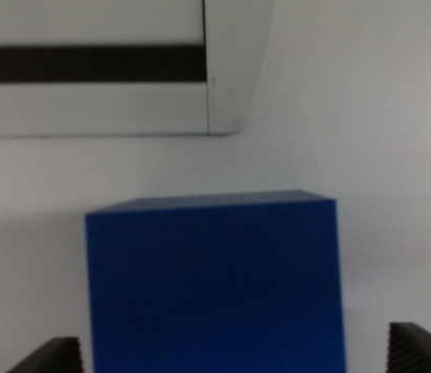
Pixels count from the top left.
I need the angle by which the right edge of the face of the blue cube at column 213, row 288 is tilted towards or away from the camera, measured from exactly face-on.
towards the camera by 3 degrees

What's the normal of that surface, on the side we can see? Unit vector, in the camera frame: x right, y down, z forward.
(-0.04, 0.05, -1.00)

